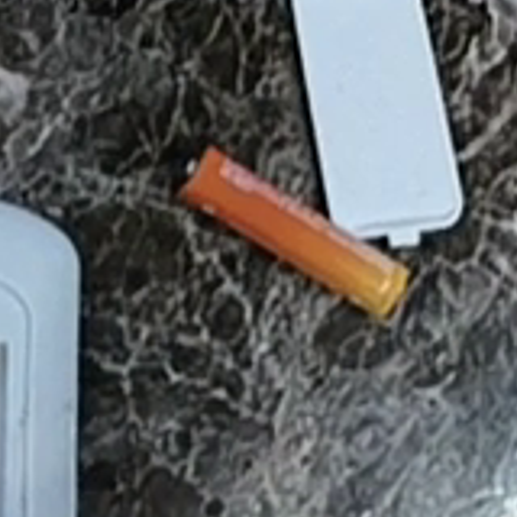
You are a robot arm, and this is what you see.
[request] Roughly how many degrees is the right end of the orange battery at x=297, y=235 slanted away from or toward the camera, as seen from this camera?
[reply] 11 degrees away from the camera
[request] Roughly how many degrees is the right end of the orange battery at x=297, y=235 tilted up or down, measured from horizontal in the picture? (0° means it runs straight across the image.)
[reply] 32 degrees down
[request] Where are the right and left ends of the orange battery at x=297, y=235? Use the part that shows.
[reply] x=401, y=300 and x=194, y=169
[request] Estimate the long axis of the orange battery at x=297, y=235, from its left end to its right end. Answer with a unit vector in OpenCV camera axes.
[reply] (0.84, 0.52, 0.17)
